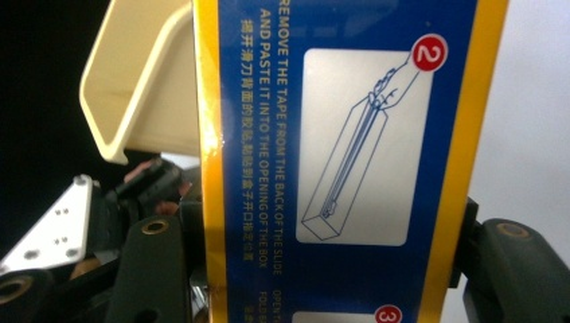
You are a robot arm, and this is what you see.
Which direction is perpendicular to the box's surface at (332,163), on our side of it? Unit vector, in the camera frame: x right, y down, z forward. (-0.03, 0.25, -0.97)
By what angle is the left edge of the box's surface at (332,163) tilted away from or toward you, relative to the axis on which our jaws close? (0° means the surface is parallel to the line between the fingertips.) away from me by 2°
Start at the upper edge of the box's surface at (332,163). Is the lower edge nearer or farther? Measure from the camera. farther
